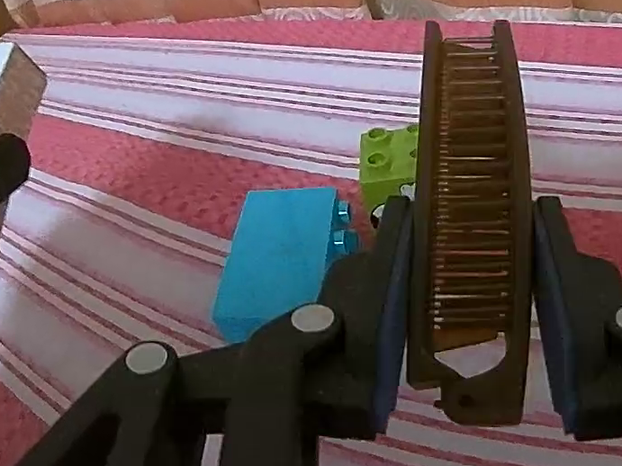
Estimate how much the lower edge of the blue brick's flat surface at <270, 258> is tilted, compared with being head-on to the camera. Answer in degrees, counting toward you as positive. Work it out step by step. Normal (right, down, forward): x=-0.24, y=-0.68, z=-0.70
Result: 42
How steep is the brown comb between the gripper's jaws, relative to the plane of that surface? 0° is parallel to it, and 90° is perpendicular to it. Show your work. Ends: lower <464, 426>; upper <476, 21>
Axis, upper to lower (right, down, forward): x=-0.16, y=0.94, z=-0.31
Other normal: x=-0.24, y=-0.68, z=-0.70
Result: 22°
